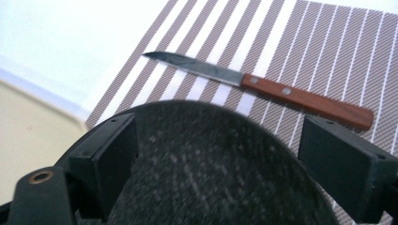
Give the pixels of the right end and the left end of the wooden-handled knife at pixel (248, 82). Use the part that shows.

(373, 121) and (144, 50)

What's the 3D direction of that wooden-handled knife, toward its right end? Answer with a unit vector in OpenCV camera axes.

(0.85, 0.35, -0.39)

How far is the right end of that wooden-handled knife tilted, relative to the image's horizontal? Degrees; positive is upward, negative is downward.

-17

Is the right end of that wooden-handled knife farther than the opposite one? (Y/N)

N

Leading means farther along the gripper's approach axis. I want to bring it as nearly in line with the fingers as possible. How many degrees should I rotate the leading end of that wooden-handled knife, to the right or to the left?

turn it 60° to the right

